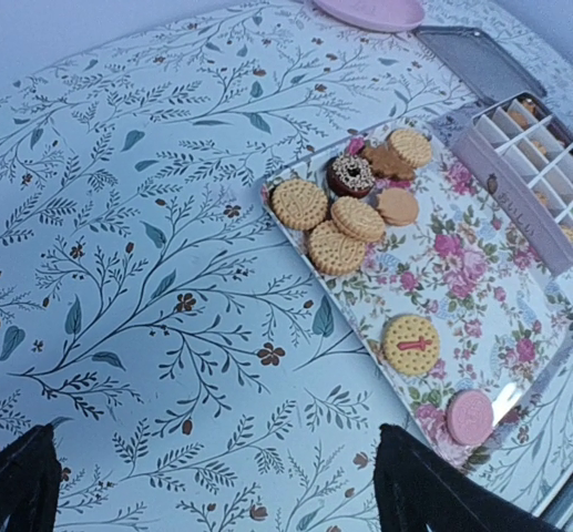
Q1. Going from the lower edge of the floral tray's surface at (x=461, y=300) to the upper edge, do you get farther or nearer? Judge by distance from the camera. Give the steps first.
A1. Normal (right, down, forward): [0.13, -0.42, -0.90]
Result: farther

